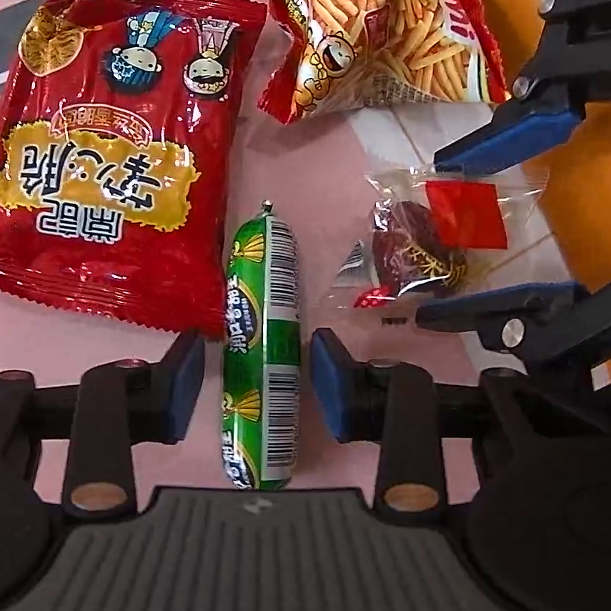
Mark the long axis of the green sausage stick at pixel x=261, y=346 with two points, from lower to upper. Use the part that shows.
x=253, y=488 and x=268, y=202
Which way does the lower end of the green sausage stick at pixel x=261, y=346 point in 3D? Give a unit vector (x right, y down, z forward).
x=-0.03, y=0.99, z=-0.16
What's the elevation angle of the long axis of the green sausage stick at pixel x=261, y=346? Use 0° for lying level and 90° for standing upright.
2 degrees
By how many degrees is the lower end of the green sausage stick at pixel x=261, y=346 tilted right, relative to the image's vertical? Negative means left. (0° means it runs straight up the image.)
-3
